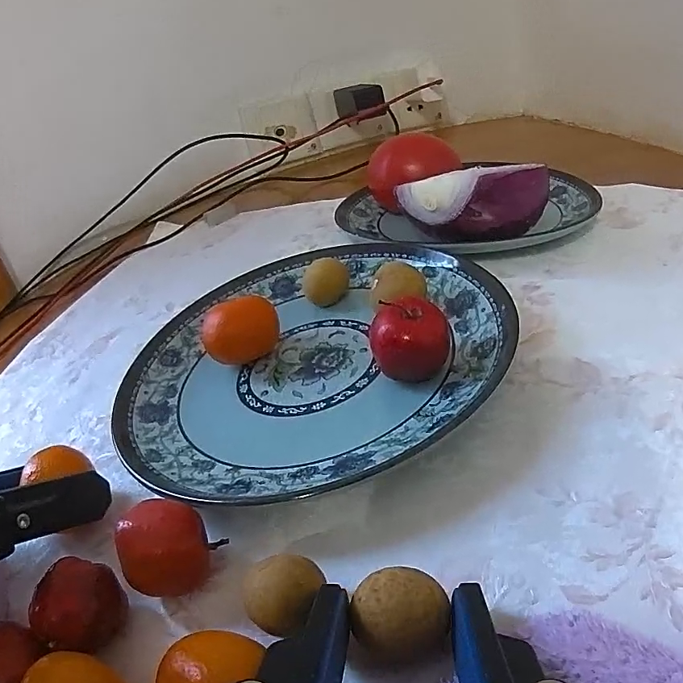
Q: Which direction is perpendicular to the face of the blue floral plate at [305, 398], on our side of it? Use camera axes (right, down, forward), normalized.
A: x=-0.23, y=-0.82, z=-0.52
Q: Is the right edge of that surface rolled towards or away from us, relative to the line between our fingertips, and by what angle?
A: towards by 9°
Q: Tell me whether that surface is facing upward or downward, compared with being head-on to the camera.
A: up
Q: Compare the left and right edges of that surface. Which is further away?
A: left
